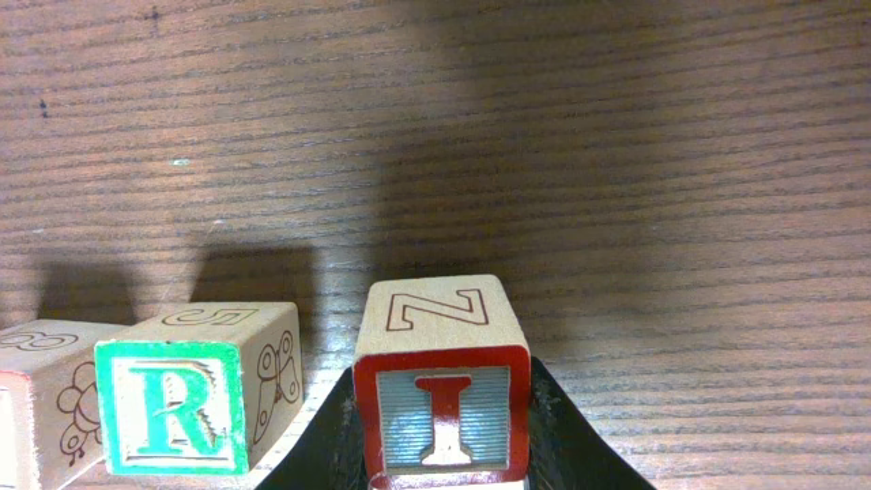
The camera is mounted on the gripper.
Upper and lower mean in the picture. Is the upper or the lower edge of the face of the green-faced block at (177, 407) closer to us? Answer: Upper.
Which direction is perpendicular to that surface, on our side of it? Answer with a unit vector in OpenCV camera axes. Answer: x=-0.05, y=0.11, z=-0.99
